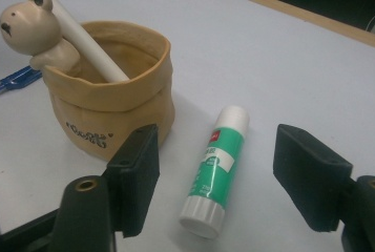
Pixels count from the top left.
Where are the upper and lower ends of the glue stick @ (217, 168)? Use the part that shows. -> (235, 106) and (197, 234)
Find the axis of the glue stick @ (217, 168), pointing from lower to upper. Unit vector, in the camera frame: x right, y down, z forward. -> (0.33, -0.71, 0.62)
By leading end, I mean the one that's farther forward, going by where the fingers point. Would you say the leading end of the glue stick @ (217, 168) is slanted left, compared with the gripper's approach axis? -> no
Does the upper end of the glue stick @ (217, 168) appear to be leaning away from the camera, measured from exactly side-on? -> yes
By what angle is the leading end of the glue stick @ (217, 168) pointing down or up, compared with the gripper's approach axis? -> up by 31 degrees
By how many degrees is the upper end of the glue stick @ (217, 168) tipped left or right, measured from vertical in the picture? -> right by 17 degrees
